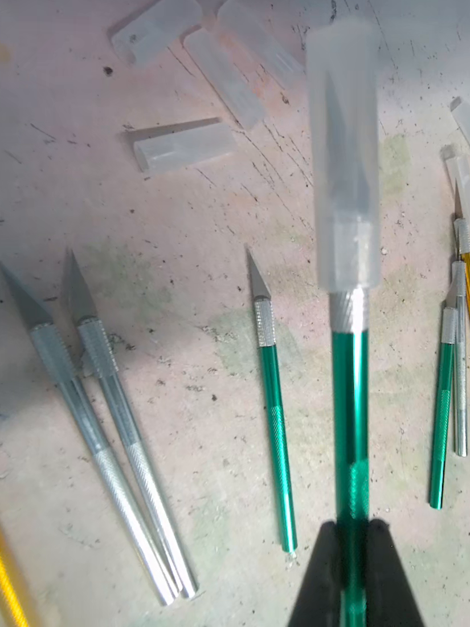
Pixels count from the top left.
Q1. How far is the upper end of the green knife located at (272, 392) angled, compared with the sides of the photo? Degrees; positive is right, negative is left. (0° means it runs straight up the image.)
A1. -7

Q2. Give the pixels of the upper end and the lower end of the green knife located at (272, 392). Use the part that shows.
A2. (256, 249) and (291, 553)

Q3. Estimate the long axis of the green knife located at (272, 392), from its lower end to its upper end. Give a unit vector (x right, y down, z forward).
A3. [-0.13, -0.99, -0.02]

